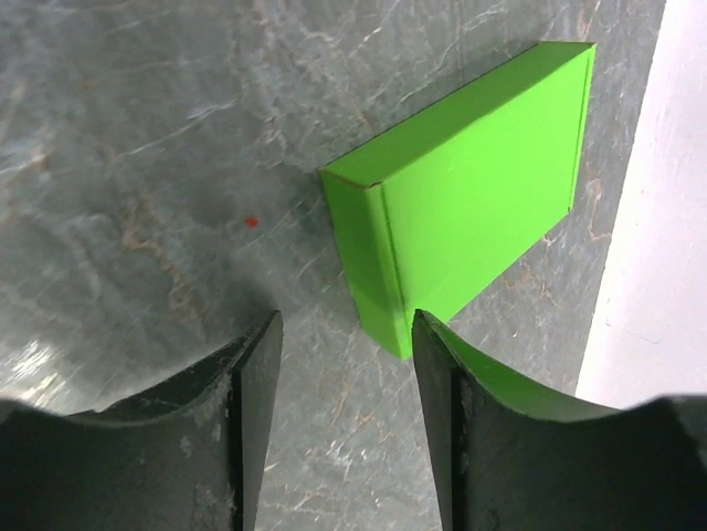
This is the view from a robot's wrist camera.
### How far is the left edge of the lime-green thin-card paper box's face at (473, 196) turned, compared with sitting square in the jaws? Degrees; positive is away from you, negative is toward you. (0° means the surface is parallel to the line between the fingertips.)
-39

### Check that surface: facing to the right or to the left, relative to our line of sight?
Right

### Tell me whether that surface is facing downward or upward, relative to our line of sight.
Down

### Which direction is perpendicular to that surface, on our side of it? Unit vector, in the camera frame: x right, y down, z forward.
[0.64, 0.38, -0.67]

